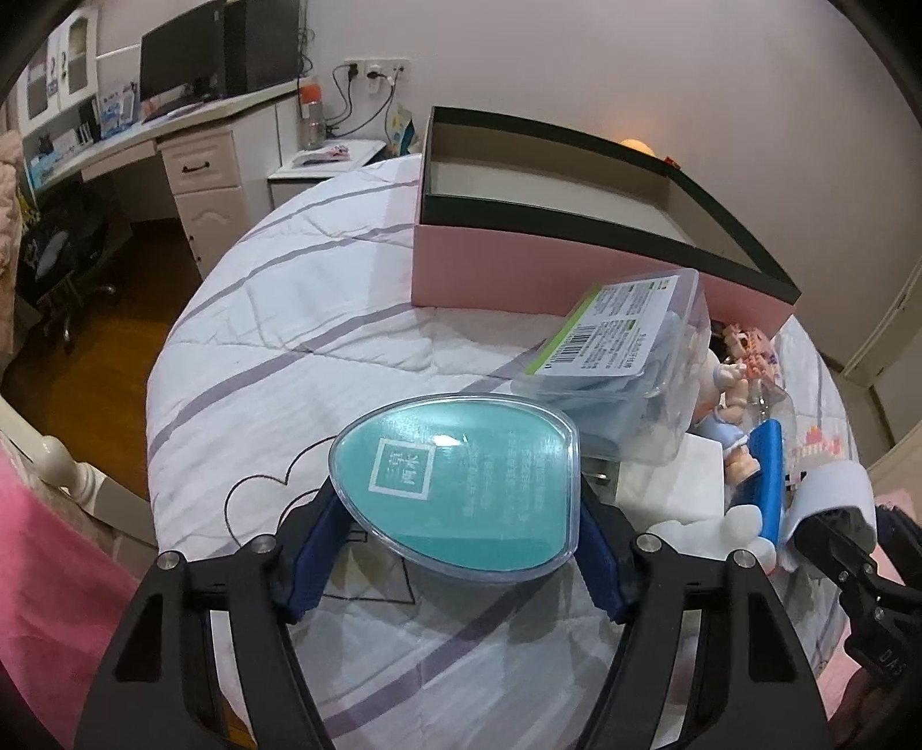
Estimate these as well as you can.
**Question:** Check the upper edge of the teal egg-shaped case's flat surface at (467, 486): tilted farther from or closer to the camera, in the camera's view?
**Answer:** Farther.

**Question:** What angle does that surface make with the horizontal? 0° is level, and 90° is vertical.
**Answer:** 6 degrees.

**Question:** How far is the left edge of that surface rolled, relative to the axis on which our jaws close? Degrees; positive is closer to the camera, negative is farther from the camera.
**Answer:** 0

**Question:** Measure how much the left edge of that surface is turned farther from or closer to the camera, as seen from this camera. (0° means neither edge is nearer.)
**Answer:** Closer by 3 degrees.

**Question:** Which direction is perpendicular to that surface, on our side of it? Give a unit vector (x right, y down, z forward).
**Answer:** [0.03, -0.58, -0.81]

